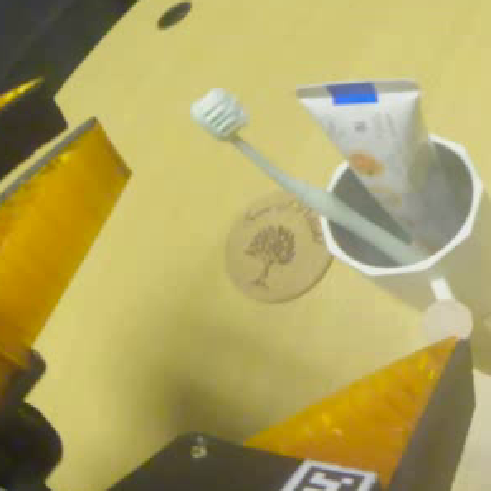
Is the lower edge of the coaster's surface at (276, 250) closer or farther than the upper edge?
Closer
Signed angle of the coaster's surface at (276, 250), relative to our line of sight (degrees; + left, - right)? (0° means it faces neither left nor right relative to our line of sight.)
37
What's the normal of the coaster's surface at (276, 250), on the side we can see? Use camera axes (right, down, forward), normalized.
x=-0.59, y=-0.39, z=-0.70
